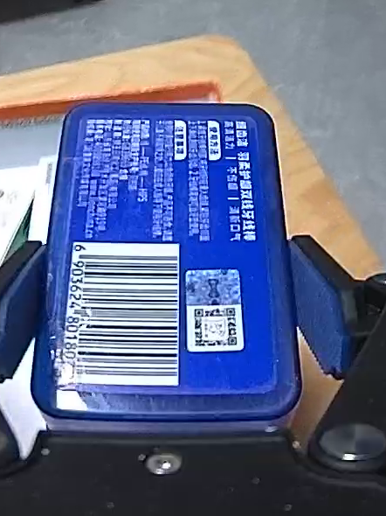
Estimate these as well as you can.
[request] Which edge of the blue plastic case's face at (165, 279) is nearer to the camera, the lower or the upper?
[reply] lower
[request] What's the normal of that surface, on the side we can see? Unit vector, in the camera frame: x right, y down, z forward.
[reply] x=0.03, y=-0.53, z=-0.85
